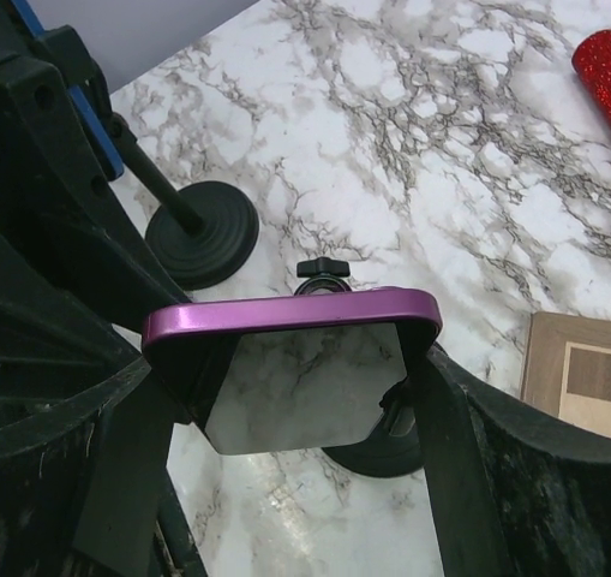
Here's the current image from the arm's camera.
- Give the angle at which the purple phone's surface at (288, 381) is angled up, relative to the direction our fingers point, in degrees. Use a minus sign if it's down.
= -6
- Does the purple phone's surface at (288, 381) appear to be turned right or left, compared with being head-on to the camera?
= right
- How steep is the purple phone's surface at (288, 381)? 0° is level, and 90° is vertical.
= 83 degrees
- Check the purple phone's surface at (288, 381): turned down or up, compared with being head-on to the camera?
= down
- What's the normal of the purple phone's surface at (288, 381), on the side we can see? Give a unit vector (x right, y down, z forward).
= x=0.09, y=0.82, z=-0.56
